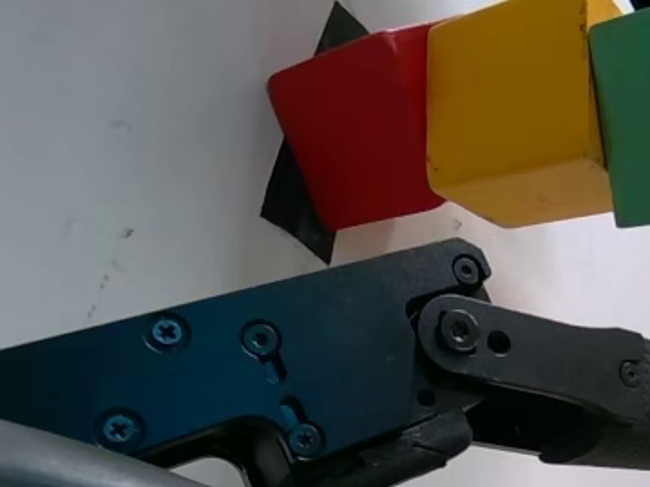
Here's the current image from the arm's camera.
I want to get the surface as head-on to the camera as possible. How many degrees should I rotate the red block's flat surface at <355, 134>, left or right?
turn it right by 37°

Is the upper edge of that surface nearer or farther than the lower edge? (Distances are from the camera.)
nearer

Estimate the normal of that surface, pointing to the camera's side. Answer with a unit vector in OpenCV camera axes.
x=-0.61, y=0.35, z=-0.71

